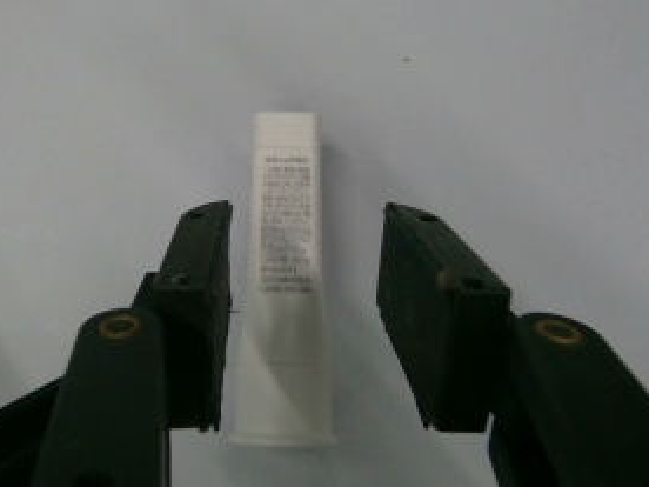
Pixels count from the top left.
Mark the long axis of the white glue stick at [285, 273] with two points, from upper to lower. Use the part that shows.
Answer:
[289, 113] and [280, 446]
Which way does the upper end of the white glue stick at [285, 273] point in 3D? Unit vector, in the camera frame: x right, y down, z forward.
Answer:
x=0.01, y=-0.96, z=0.28
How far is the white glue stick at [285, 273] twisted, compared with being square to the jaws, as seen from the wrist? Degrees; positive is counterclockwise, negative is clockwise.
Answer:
-3
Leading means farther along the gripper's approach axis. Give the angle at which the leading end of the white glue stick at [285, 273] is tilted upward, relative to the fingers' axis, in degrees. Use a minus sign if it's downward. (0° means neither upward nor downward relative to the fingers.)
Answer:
52
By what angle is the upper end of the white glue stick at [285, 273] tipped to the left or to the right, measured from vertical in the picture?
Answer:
right by 2 deg
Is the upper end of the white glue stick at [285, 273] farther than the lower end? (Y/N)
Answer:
Y
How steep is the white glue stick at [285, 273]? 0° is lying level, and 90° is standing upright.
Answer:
2 deg
